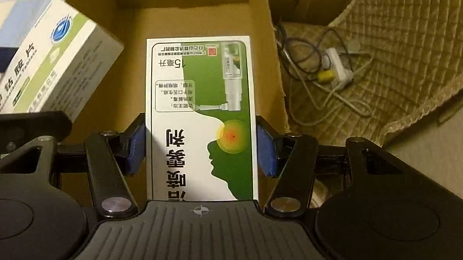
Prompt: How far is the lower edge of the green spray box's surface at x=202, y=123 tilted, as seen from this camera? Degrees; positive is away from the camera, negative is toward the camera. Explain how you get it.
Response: Normal (right, down, forward): (0.09, -0.06, -0.99)
Result: -5

